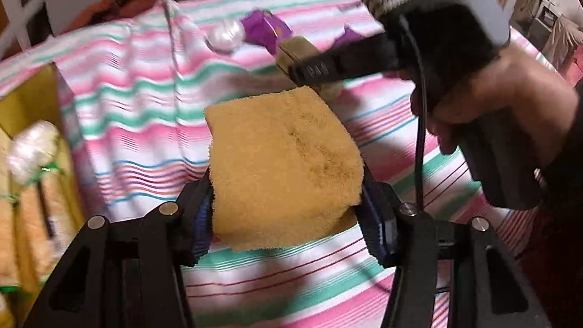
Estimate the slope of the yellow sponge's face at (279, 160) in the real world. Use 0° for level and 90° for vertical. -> 3 degrees.
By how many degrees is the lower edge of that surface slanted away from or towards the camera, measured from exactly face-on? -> Towards by 31 degrees.
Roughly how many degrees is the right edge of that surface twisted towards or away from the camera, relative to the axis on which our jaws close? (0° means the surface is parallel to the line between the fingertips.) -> Away by 1 degree.
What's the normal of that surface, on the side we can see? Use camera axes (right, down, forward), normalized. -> [0.04, -0.51, -0.86]
